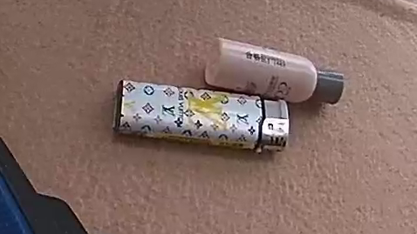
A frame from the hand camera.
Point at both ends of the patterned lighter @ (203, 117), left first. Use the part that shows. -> (114, 103) and (289, 131)
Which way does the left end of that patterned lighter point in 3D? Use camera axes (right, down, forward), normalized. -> (-0.93, -0.16, -0.32)
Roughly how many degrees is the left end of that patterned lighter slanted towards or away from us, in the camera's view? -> Towards us by 19°.
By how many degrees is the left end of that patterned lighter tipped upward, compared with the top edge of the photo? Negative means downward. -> 9
